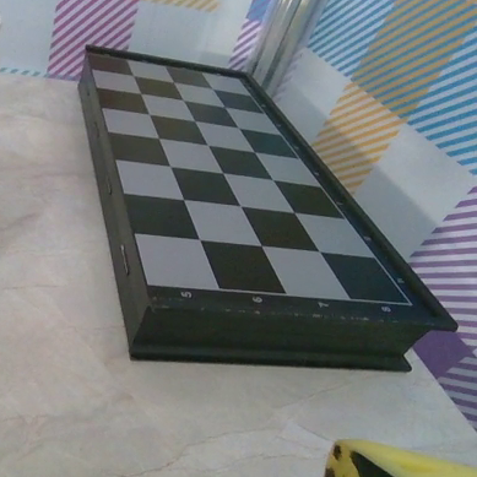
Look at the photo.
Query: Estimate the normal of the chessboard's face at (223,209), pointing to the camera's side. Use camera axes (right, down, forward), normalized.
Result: (0.38, -0.76, -0.53)
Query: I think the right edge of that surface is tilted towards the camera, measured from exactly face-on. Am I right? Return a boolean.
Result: False
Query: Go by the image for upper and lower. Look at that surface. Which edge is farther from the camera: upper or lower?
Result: Upper
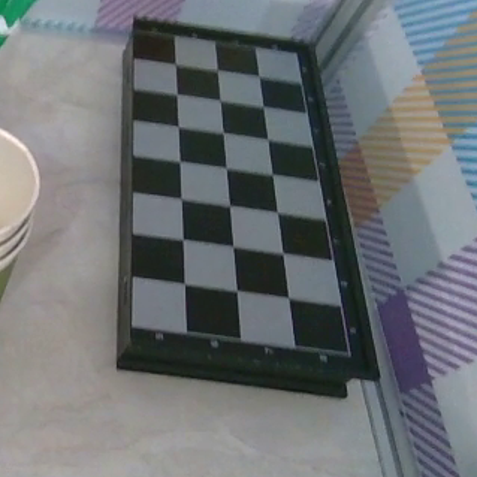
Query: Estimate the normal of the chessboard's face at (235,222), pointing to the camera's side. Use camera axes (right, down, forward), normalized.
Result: (0.39, -0.55, -0.74)
